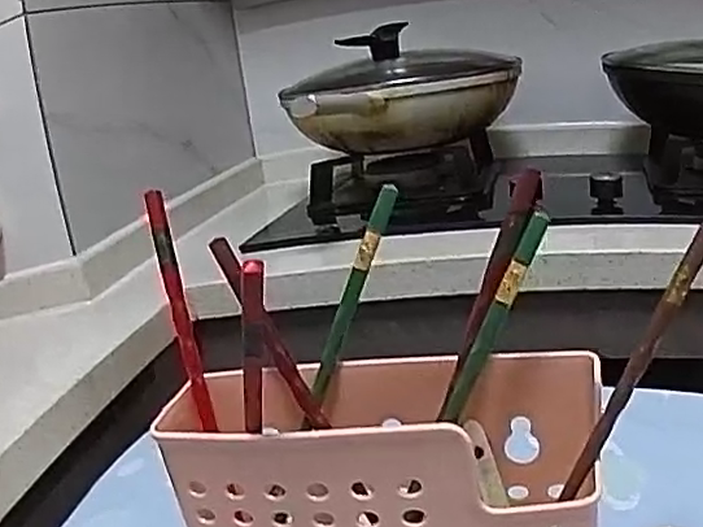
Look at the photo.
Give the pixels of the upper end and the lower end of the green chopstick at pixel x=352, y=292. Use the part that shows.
x=391, y=183 and x=316, y=403
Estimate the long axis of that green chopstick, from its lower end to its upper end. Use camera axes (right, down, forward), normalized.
x=0.31, y=-0.95, z=-0.09
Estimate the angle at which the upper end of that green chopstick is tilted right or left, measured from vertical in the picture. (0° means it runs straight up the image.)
19° right
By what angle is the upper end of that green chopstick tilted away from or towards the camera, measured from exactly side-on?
7° towards the camera
